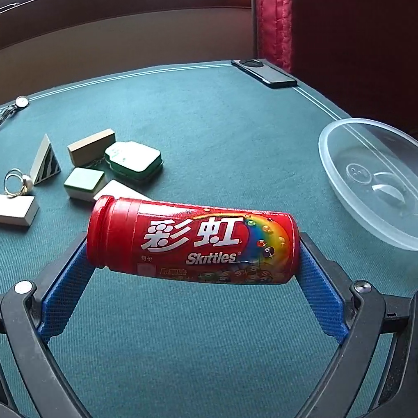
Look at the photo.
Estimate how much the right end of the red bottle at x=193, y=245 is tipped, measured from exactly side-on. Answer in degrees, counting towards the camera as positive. -4
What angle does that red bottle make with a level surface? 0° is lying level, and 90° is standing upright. 7 degrees
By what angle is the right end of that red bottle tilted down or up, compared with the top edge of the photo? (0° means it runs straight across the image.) down by 6 degrees
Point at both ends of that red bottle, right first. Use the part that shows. x=299, y=252 and x=88, y=228
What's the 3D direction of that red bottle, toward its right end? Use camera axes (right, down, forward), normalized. [0.99, 0.12, 0.10]
